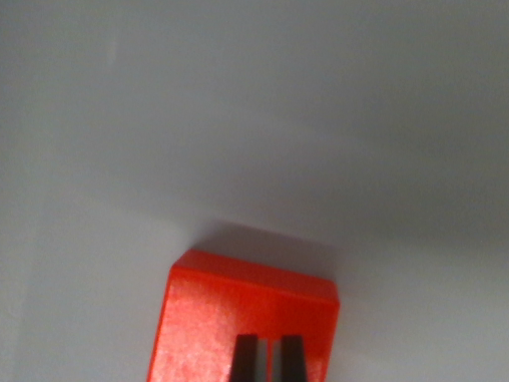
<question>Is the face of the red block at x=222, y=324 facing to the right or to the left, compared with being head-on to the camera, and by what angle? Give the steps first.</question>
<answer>Normal (right, down, forward): [-0.07, 0.12, -0.99]
Result: 7° left</answer>
